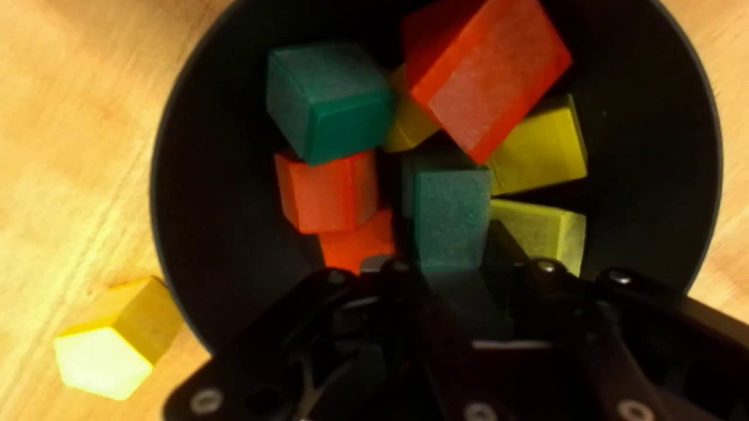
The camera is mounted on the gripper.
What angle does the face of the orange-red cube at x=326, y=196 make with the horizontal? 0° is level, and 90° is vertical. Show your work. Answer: Normal (right, down, forward): x=0.10, y=0.35, z=-0.93
Up: x=0.00, y=0.38, z=-0.93
Result: 6°.
